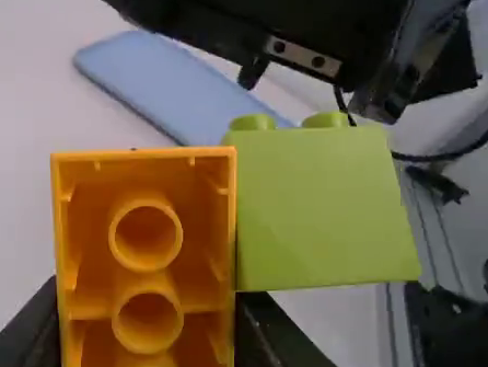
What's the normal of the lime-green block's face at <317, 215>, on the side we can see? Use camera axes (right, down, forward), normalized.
[0.21, -0.32, -0.92]

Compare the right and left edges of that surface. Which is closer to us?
The left edge.

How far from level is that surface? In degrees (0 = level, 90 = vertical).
37 deg.

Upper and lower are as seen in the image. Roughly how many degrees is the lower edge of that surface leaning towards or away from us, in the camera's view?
16 deg towards us.

